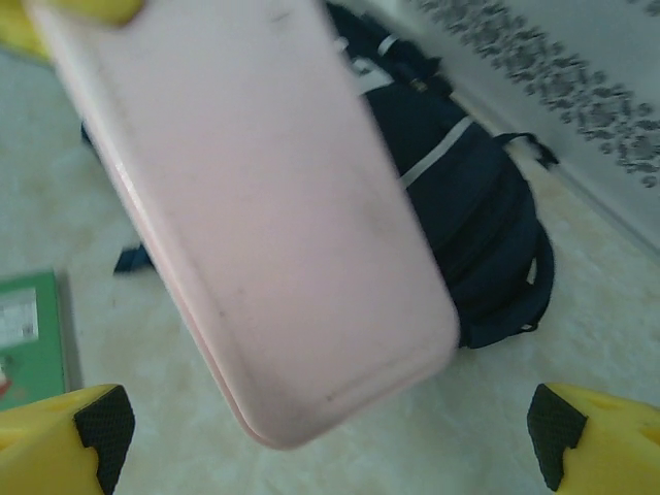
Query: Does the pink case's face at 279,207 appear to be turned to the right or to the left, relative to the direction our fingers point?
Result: Right.
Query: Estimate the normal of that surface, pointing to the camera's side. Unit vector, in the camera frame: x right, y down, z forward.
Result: [0.19, -0.05, -0.98]
